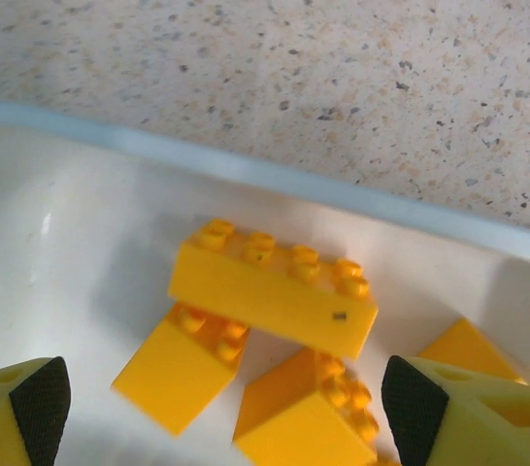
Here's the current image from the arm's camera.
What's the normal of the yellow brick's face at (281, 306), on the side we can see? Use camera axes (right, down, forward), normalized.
[-0.09, 0.18, -0.98]
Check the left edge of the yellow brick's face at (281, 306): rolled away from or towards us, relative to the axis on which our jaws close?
away from us
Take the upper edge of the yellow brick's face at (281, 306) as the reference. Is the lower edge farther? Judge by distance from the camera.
yes
